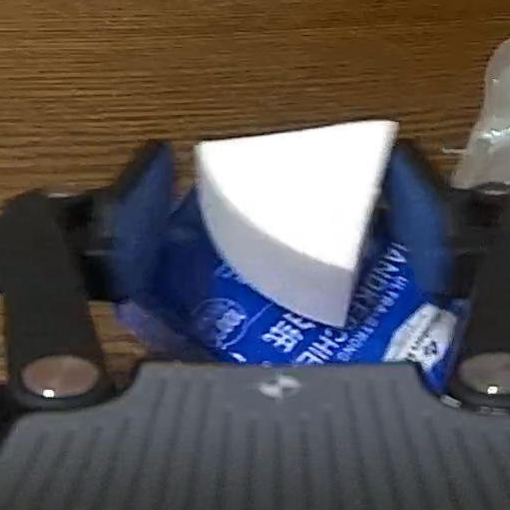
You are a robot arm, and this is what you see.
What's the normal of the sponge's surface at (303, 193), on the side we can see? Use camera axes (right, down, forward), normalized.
[-0.09, -0.46, -0.88]

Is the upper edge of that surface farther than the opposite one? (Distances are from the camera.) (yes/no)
yes

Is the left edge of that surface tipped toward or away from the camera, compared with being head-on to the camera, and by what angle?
away by 3 degrees

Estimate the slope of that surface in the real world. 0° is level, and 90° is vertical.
9 degrees

